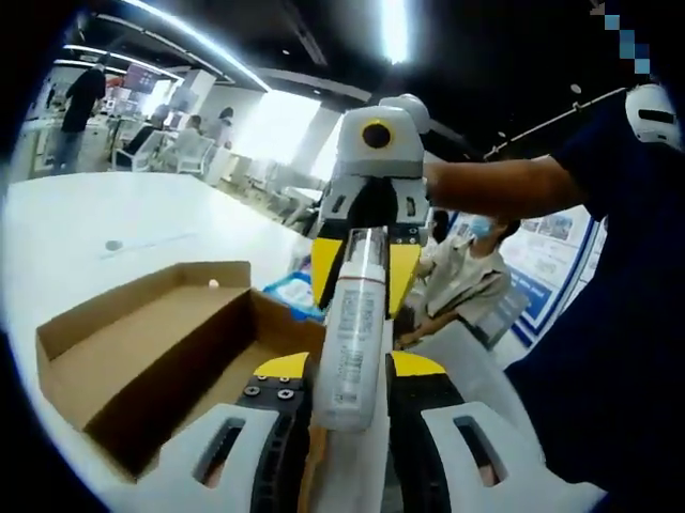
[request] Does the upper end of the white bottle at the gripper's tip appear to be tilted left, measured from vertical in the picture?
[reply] No
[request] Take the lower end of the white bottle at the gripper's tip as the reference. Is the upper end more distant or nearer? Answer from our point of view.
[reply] More distant
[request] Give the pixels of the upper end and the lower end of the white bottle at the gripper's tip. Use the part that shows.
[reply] (369, 226) and (338, 430)
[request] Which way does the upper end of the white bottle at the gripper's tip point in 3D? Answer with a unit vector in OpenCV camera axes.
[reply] [0.16, -0.76, 0.63]
